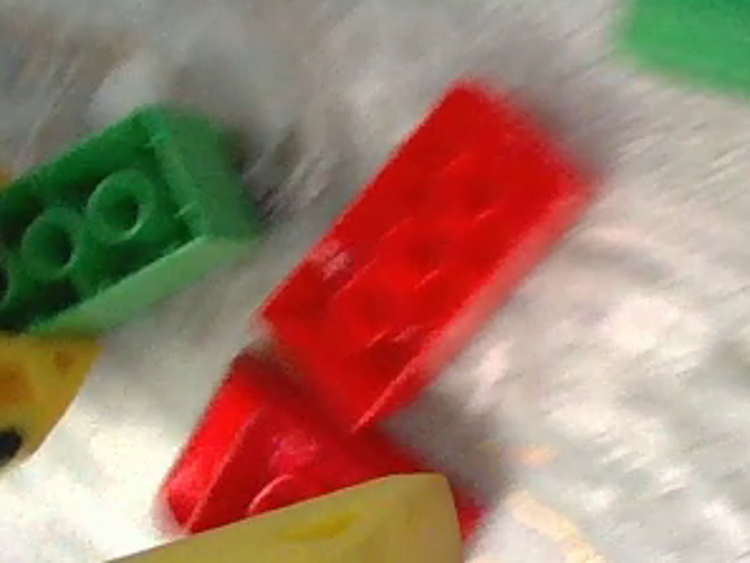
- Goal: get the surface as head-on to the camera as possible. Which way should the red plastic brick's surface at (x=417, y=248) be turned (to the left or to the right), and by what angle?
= Turn it to the right by 25 degrees.
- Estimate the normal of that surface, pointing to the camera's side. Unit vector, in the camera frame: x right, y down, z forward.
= (-0.46, 0.10, -0.88)
